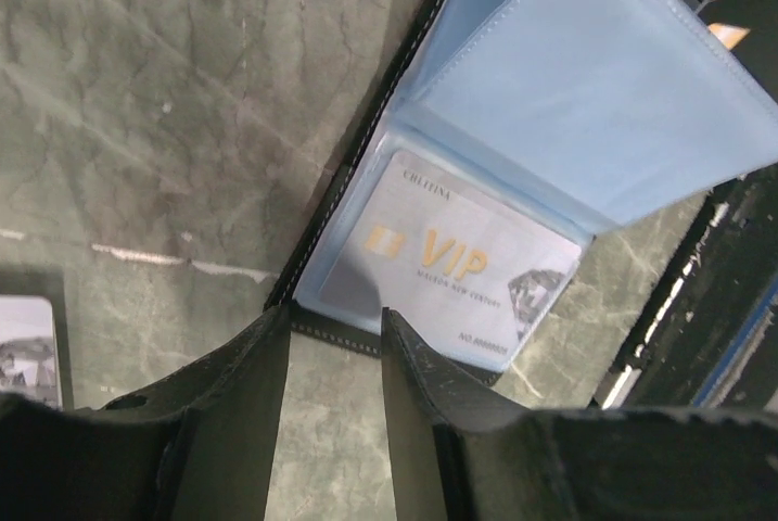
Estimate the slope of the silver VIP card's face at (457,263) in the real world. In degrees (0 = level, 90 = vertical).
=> 1 degree.
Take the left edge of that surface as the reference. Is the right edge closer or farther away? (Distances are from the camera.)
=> Farther away.
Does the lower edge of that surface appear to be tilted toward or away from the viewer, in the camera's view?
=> Away.
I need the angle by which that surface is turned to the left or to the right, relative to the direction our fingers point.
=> 17 degrees right.
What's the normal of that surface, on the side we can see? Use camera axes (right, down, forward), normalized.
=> [0.32, 0.42, -0.85]
